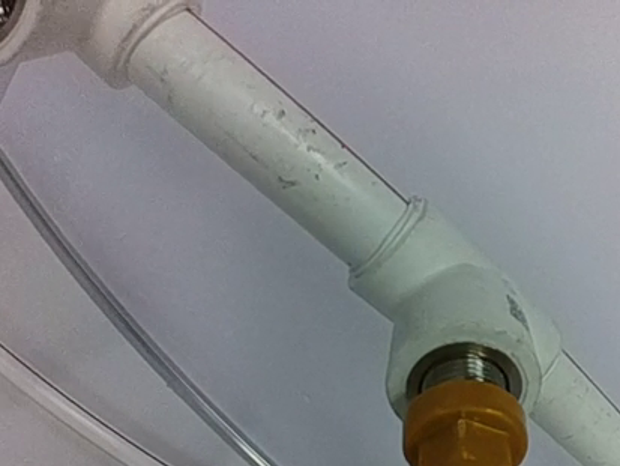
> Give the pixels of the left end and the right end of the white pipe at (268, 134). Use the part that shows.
(150, 30) and (383, 240)
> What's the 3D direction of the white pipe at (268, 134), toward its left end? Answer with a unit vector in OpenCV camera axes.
x=-0.75, y=-0.66, z=-0.07
